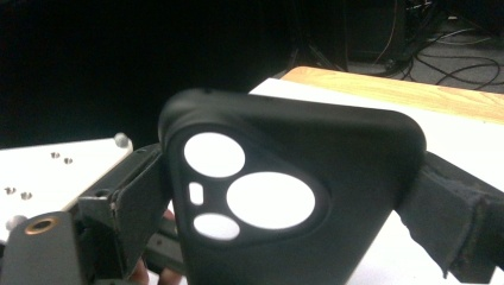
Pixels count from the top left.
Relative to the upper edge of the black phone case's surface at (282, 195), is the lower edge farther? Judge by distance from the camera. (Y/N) Y
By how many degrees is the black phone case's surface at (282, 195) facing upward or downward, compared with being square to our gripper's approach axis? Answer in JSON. {"direction": "down", "degrees": 8}
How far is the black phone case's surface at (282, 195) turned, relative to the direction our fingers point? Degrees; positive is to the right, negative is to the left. -2
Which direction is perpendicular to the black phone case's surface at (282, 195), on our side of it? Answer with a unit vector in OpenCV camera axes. x=-0.02, y=0.43, z=-0.90
